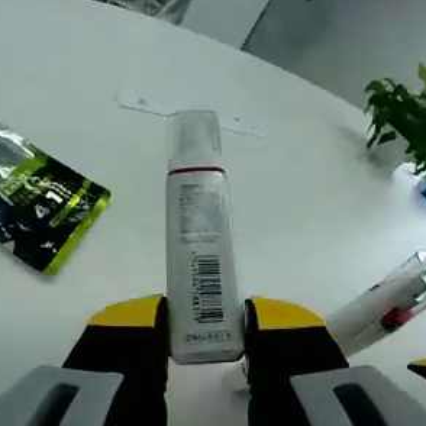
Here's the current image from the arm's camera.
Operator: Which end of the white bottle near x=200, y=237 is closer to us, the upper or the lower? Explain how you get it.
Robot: Ends: upper x=195, y=110; lower x=205, y=363
Axis, lower to upper (right, down, forward): [-0.06, -0.87, 0.48]
Result: lower
